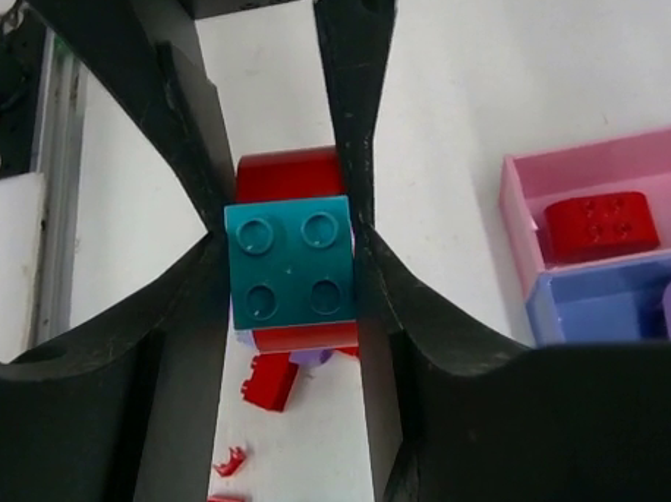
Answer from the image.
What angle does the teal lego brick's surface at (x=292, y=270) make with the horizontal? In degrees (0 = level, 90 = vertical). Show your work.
Normal (right, down, forward): [0.01, 0.02, -1.00]
Up: [-0.17, -0.30, -0.94]
Result: 22 degrees.
